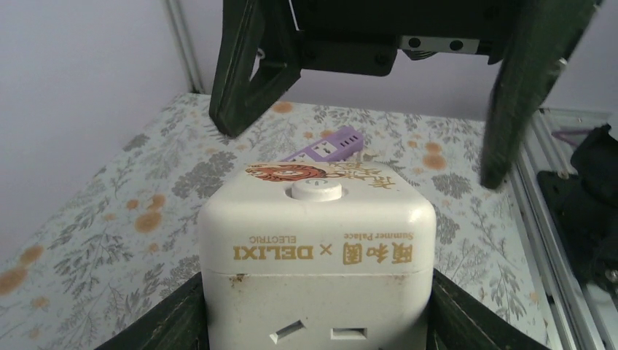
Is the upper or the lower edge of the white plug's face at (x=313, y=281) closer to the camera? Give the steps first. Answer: Normal (right, down, forward): (0.00, 0.23, -0.97)
Result: upper
